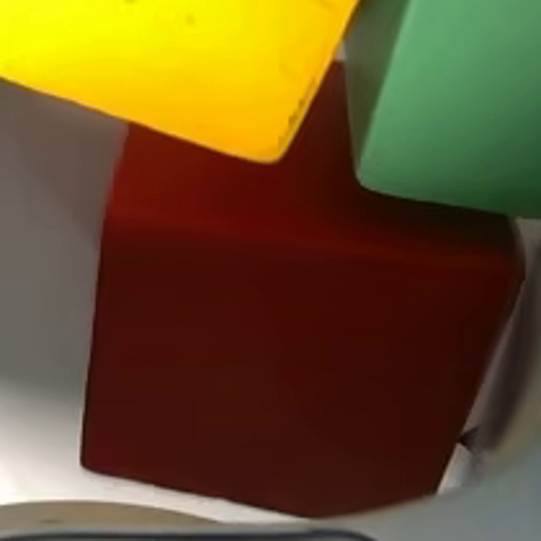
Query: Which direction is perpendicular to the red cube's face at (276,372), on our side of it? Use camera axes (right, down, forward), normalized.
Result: (-0.01, 0.57, -0.82)
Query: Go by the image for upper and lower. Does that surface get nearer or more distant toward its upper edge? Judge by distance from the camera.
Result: Nearer.
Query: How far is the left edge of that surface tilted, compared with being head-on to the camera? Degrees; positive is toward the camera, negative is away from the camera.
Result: -1
